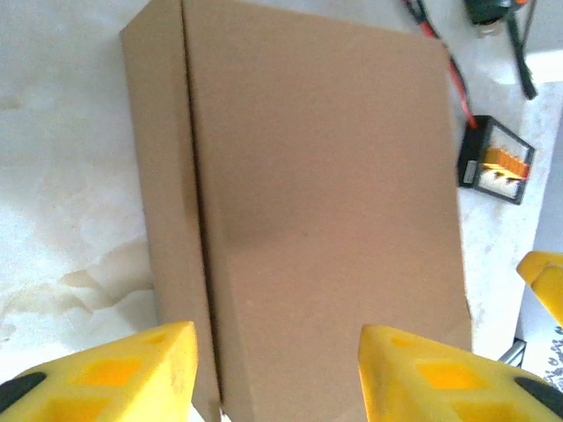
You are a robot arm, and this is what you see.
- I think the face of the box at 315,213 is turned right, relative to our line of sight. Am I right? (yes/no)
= Yes.
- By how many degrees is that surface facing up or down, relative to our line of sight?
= Down by 3 degrees.
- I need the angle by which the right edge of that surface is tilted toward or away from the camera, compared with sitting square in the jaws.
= Away by 34 degrees.
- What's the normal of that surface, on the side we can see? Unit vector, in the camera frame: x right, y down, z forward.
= x=0.57, y=0.03, z=-0.82
